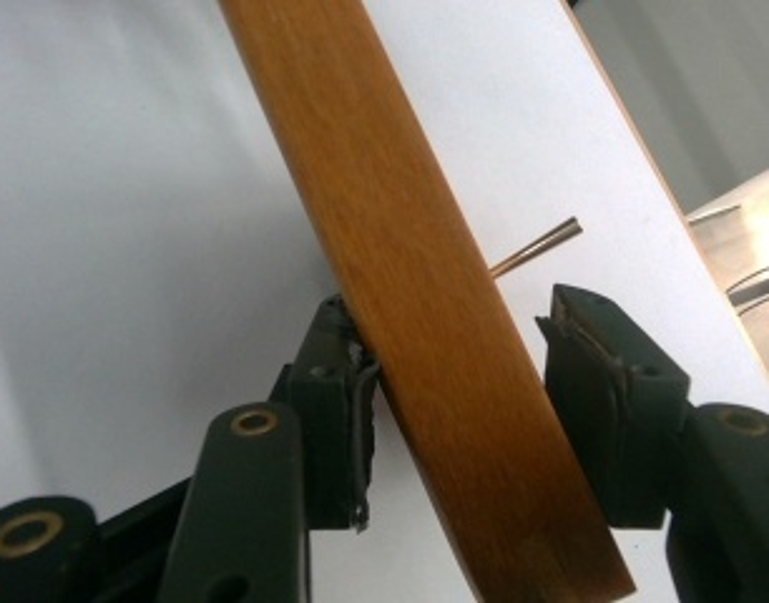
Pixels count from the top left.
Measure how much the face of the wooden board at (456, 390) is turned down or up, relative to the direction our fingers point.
30 degrees up.
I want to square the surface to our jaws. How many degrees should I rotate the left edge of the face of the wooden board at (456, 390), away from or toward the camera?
Turn it 2 degrees away from the camera.
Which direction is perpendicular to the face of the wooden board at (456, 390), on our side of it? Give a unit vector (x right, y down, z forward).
x=-0.02, y=-0.22, z=-0.98
